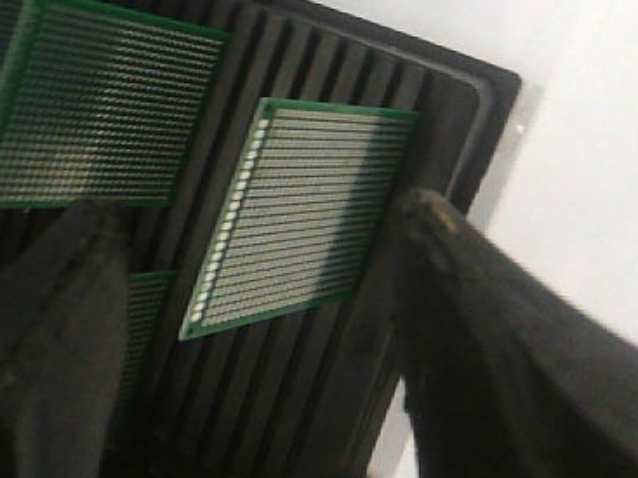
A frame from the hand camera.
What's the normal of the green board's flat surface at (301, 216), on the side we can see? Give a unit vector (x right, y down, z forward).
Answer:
x=0.78, y=0.42, z=-0.46
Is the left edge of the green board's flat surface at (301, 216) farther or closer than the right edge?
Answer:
closer
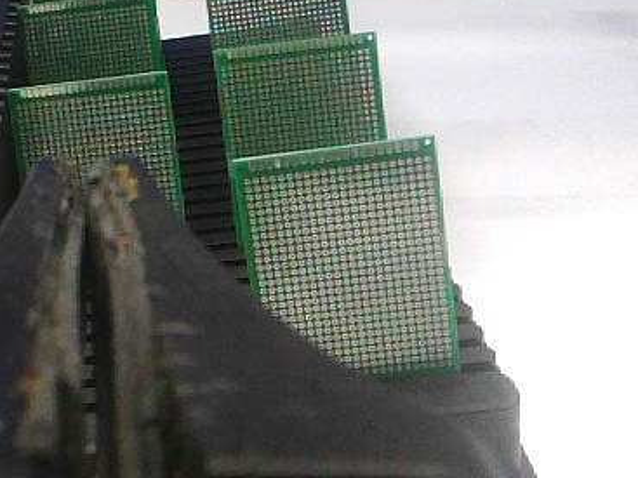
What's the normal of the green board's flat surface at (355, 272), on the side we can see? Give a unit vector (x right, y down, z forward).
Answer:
x=0.22, y=0.41, z=-0.89
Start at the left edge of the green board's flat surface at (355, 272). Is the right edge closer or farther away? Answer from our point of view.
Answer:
farther away
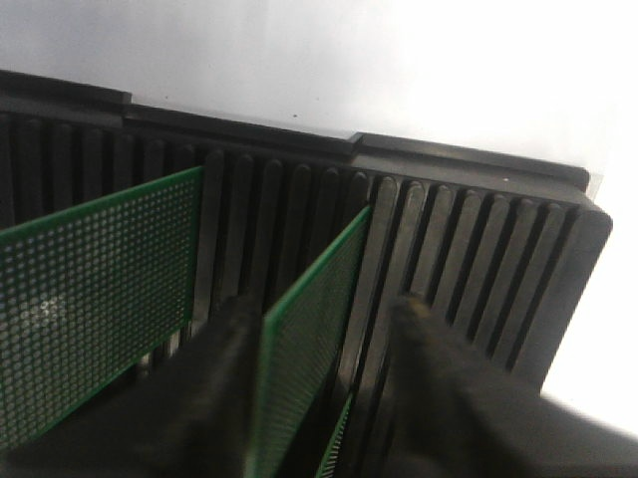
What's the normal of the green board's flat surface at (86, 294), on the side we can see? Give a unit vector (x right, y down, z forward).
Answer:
x=0.90, y=0.31, z=-0.30
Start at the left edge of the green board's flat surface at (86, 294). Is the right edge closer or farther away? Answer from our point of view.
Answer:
farther away
